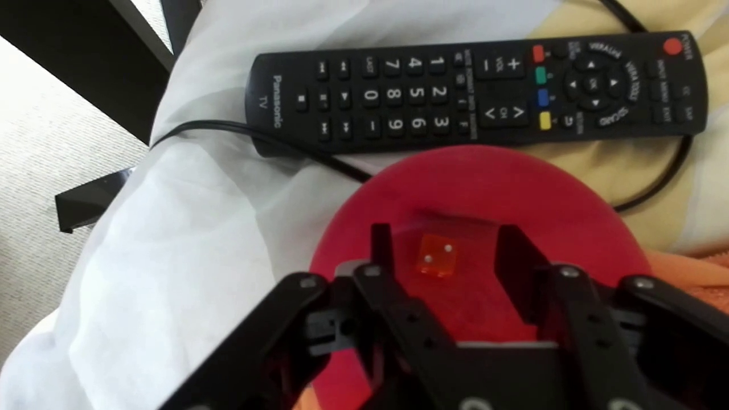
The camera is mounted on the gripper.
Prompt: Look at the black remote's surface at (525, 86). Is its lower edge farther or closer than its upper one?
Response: closer

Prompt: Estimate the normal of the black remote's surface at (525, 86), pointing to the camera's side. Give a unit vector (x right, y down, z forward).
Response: [-0.03, -0.13, -0.99]

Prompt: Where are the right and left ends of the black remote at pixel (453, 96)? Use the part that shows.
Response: (712, 86) and (245, 104)

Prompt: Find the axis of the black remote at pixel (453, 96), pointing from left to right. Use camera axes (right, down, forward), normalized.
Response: [1.00, -0.03, -0.05]

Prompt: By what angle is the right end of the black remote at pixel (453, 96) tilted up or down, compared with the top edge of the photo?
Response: up by 2°

